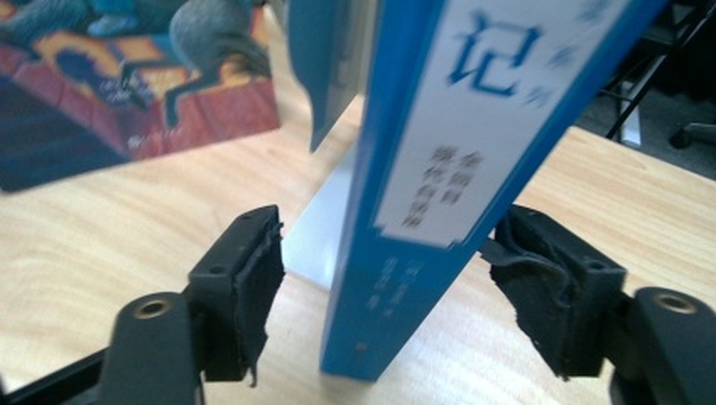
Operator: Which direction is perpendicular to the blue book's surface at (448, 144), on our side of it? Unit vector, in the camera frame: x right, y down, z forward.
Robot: (-0.09, 0.75, -0.65)
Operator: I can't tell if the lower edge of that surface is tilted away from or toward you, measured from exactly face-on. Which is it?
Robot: away from me
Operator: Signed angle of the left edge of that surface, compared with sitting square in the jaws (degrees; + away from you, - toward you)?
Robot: 6
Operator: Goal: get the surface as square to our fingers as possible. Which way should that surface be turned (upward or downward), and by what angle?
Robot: turn it 31 degrees upward
